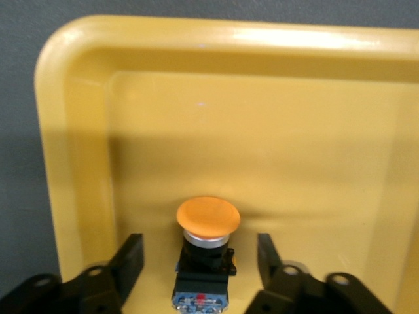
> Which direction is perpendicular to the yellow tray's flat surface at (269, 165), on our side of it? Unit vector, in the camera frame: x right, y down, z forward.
(0.02, 0.24, -0.97)
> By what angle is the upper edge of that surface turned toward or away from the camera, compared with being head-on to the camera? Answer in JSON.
{"direction": "toward", "degrees": 16}
